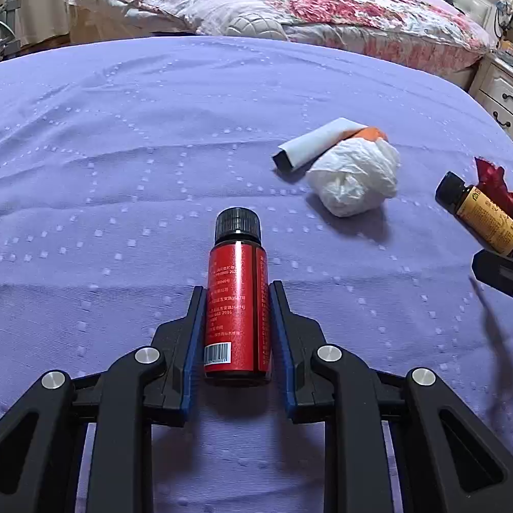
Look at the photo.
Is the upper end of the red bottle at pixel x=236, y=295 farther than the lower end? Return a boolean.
True
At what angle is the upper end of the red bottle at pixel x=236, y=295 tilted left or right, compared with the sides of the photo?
Right by 1 deg.
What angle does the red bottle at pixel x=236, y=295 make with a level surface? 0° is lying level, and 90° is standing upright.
2 deg.
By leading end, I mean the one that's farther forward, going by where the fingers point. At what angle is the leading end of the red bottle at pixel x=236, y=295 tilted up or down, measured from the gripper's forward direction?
Up by 38 deg.
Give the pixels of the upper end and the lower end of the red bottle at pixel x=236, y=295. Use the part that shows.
x=238, y=207 and x=234, y=381
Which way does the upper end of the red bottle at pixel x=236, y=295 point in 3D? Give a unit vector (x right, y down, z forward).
[-0.02, -0.87, 0.50]
